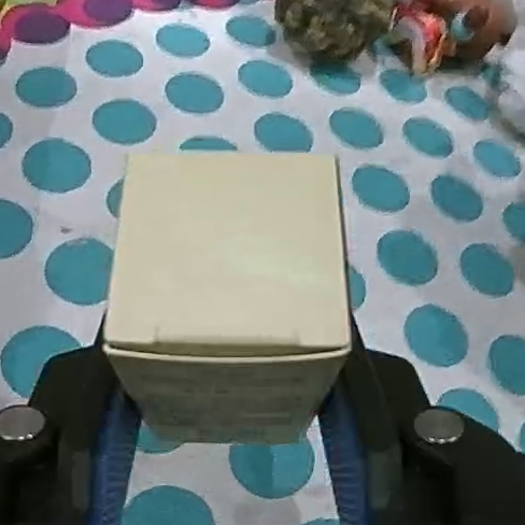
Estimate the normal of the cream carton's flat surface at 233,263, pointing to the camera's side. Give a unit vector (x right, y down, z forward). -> (0.08, -0.44, -0.89)
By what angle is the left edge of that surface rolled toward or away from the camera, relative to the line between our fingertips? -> toward by 1°
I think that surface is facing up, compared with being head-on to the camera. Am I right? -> yes
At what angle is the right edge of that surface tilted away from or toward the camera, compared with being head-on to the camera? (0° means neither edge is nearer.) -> away by 3°
